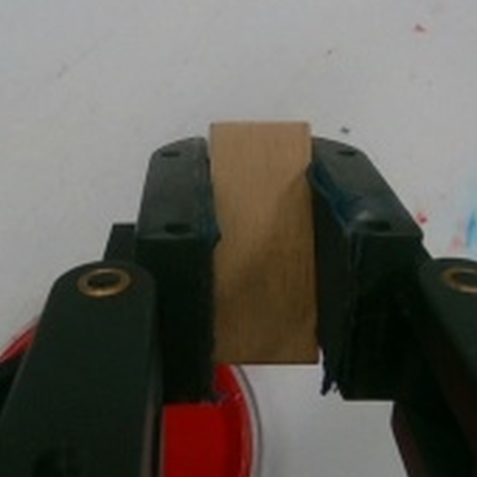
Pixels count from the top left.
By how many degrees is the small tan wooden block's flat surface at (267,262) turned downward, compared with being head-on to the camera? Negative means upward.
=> 5
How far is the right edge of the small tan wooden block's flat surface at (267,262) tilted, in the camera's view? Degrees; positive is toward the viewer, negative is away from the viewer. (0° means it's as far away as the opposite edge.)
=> -5
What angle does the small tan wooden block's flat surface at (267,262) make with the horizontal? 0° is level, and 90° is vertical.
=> 21°
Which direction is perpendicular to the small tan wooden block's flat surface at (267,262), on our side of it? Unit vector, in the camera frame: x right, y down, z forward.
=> (0.04, 0.04, -1.00)
